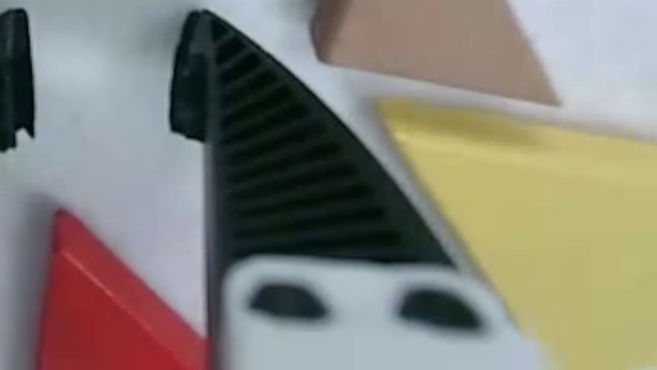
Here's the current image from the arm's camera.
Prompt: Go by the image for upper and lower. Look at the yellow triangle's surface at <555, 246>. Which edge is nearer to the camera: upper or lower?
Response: upper

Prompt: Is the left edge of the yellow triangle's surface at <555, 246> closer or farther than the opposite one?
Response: closer

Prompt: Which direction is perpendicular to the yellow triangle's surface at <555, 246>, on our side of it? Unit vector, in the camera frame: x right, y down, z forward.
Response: x=0.19, y=0.68, z=-0.70

